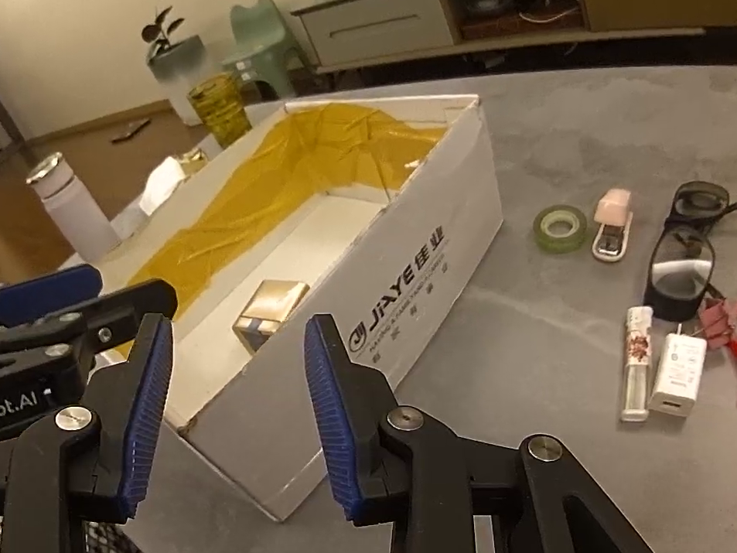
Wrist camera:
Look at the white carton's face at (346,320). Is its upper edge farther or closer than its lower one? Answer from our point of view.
Closer.
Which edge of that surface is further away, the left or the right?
Right.
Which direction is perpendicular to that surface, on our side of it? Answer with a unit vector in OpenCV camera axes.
[0.79, 0.20, -0.58]
